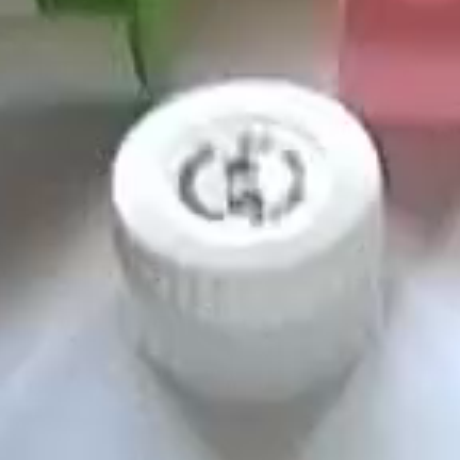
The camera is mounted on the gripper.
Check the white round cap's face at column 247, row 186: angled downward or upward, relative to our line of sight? upward
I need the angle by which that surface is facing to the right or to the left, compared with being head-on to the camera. 4° to the left
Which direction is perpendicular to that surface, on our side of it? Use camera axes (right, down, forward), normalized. [-0.06, -0.66, -0.75]
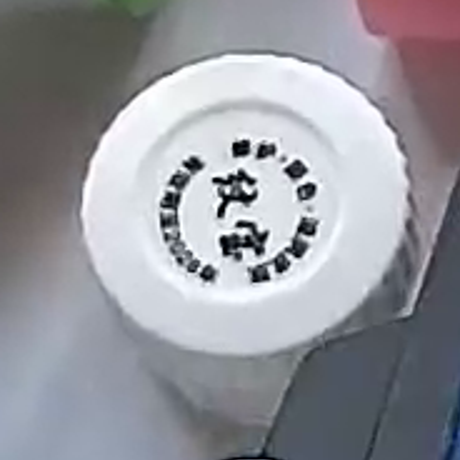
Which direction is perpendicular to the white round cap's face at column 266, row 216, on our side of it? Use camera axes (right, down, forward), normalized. [-0.19, -0.38, -0.91]
